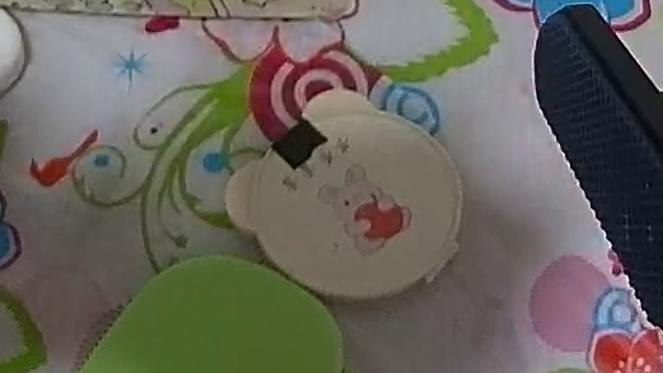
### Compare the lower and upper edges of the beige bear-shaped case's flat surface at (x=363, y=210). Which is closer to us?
The lower edge

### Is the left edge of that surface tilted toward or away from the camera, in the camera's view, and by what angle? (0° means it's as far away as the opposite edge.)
6 deg toward the camera

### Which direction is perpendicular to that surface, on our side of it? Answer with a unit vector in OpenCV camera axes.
(0.06, -0.36, -0.93)

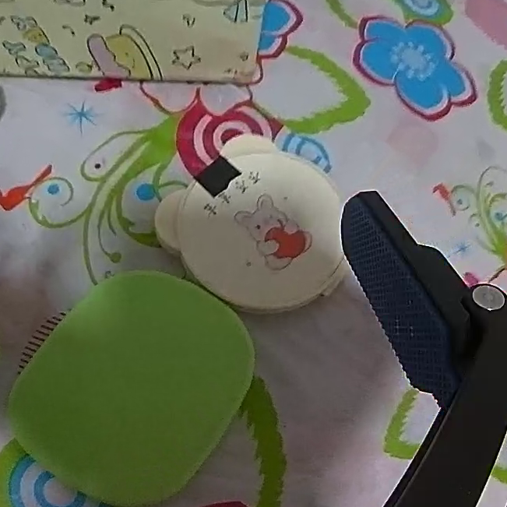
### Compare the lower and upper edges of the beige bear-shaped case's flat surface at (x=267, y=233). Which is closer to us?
The lower edge

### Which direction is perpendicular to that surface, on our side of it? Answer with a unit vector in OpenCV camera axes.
(0.13, -0.36, -0.92)

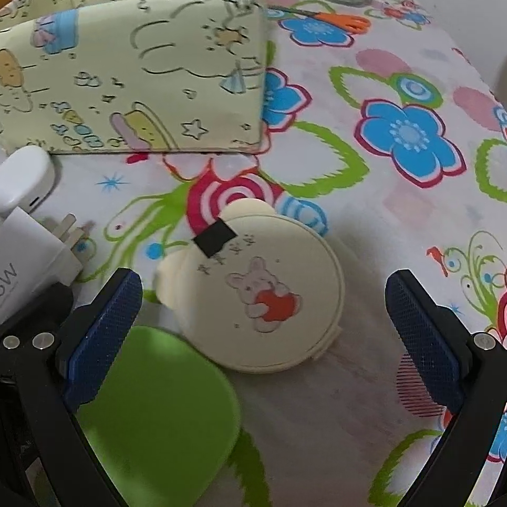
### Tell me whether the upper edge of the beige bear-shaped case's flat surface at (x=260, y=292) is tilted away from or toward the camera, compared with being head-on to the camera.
Away from the camera

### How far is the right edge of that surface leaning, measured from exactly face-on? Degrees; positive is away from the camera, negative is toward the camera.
0

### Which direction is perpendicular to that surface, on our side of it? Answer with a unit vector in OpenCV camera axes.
(-0.02, -0.43, -0.90)

